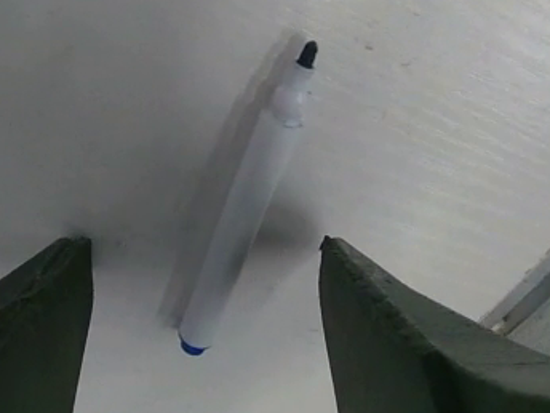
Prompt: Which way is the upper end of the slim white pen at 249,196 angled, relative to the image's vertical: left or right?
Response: Right.

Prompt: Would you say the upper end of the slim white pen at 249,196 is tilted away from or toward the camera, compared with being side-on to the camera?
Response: Toward the camera.

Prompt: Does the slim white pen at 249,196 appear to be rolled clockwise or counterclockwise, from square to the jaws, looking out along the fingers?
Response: Clockwise.

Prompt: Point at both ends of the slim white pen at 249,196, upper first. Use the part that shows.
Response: 312,41 and 186,352

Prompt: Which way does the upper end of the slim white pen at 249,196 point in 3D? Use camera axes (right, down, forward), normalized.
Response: [0.34, -0.79, -0.50]

